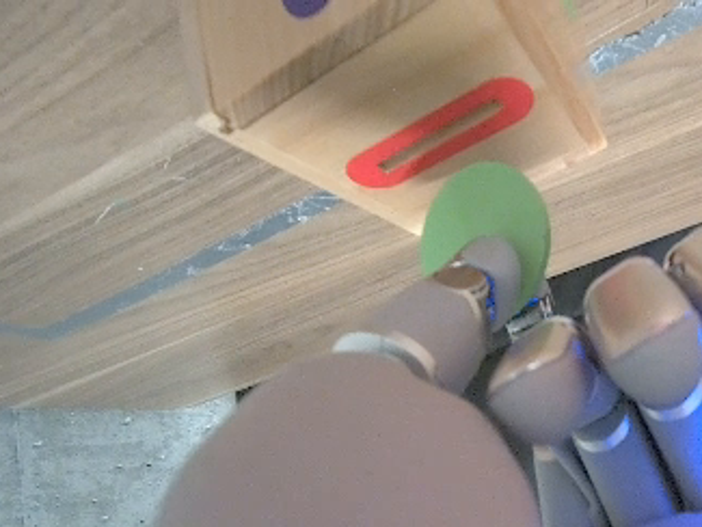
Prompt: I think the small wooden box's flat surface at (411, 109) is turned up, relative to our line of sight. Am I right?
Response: No.

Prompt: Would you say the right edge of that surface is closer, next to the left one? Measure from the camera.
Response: No.

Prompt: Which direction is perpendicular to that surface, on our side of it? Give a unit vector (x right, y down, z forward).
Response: [0.15, 0.90, -0.41]

